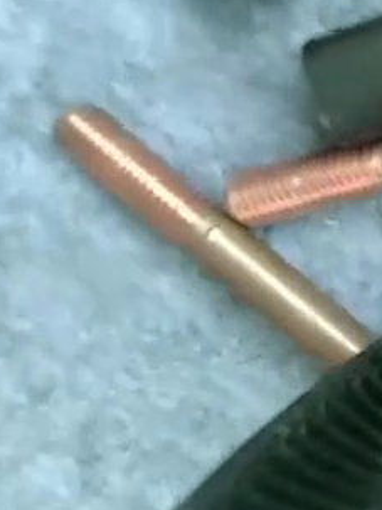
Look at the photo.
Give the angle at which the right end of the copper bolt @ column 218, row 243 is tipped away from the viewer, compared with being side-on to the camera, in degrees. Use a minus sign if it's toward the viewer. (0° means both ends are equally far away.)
-7

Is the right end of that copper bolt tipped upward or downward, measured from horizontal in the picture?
Downward.

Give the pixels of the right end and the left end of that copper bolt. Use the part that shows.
column 357, row 357 and column 63, row 115

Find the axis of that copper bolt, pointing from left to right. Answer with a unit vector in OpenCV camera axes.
[0.74, 0.66, -0.13]

